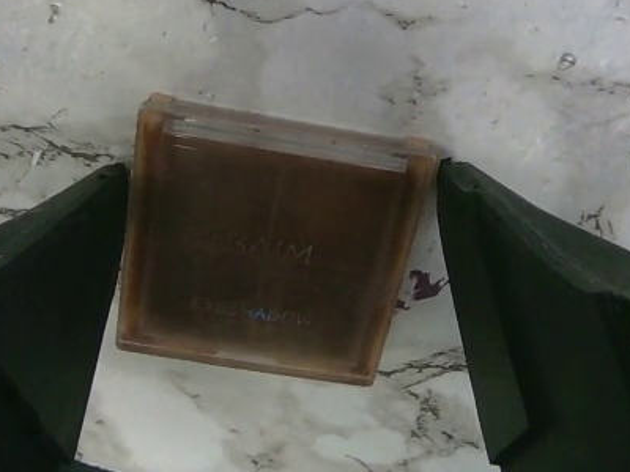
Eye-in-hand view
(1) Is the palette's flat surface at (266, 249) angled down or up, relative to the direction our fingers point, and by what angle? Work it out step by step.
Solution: Normal (right, down, forward): x=-0.01, y=0.50, z=-0.86
Fingers: x=-0.01, y=-0.88, z=0.47
Result: 32° up.
